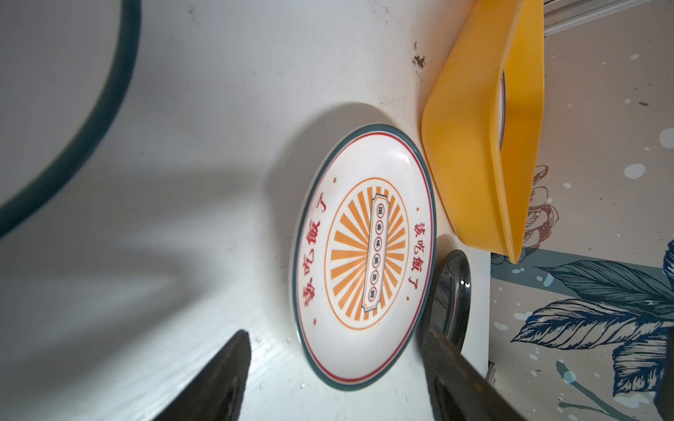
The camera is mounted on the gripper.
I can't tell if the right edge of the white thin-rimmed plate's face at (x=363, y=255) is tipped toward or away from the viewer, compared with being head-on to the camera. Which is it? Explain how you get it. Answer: Normal (right, down, forward): [0.72, 0.07, -0.69]
Result: away
